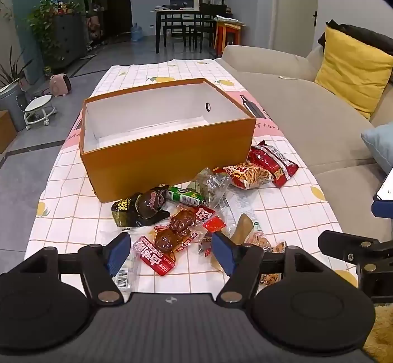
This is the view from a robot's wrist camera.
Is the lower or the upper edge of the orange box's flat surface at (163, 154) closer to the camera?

upper

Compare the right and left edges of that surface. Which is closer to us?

left

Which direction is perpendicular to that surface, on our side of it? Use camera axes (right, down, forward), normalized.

x=0.39, y=0.68, z=-0.63

